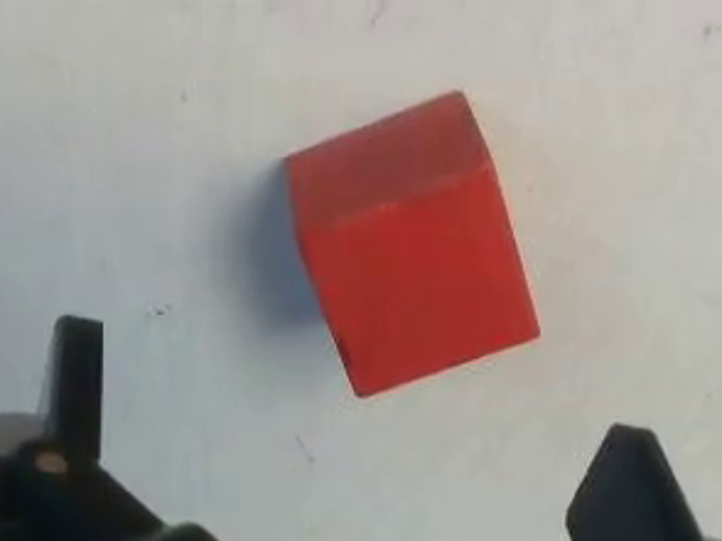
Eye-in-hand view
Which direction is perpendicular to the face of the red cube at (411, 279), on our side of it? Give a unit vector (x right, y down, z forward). (0.08, 0.43, -0.90)
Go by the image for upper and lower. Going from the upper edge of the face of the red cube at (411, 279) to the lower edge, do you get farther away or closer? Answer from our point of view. Farther away
